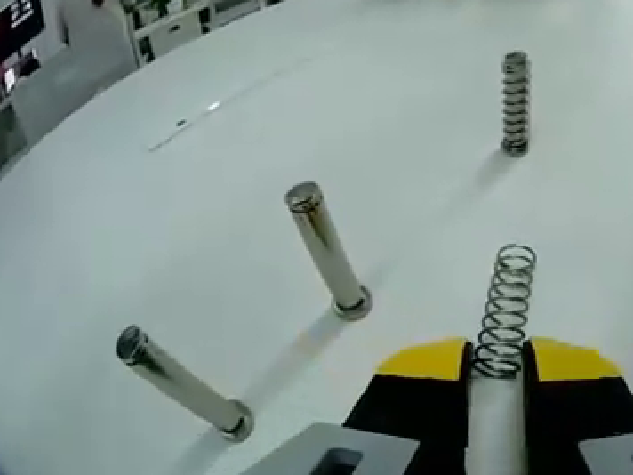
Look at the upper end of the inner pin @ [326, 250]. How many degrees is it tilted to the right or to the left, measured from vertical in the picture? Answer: 25 deg to the left
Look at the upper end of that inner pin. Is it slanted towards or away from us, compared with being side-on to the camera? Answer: towards us
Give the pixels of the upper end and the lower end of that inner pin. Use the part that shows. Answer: [297, 184] and [358, 313]
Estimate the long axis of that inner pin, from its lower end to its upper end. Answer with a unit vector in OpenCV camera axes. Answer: x=-0.32, y=-0.68, z=-0.66
